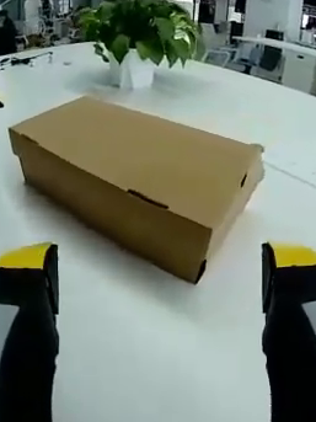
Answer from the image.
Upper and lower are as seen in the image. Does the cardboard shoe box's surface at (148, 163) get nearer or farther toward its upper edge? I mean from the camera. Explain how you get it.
Normal (right, down, forward): (0.04, -0.72, -0.69)
Result: farther
